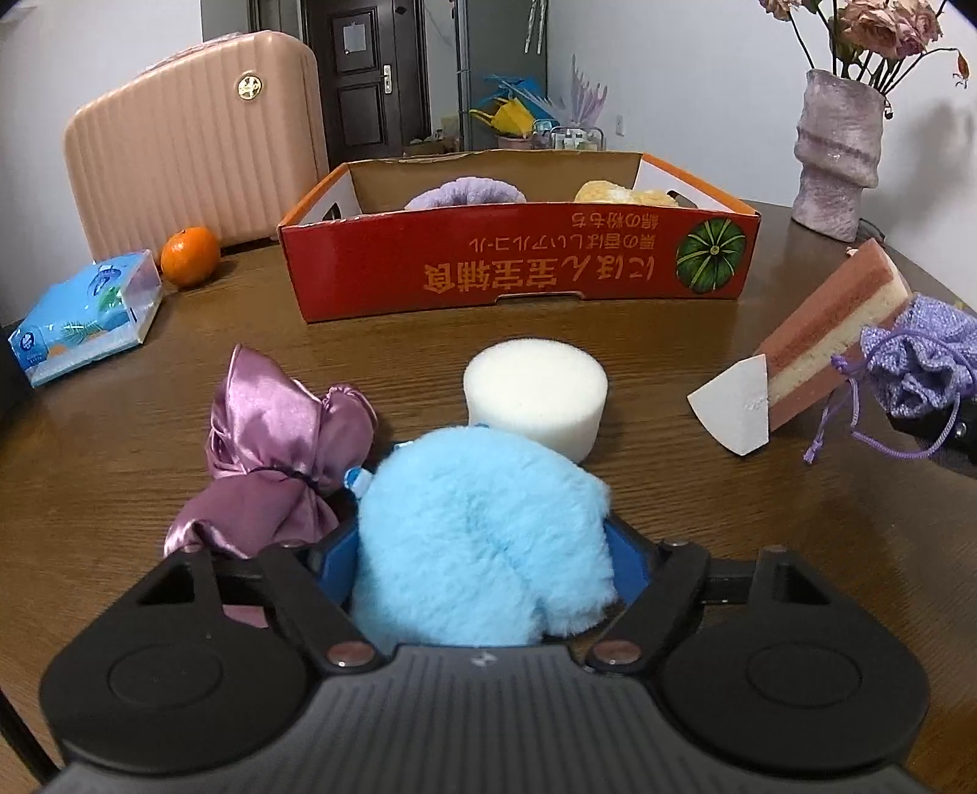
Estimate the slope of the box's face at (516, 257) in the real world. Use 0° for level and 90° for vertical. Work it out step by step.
Normal (right, down, forward): x=0.10, y=0.67, z=-0.74
Up: x=-0.02, y=-0.77, z=-0.64
Result: 88°
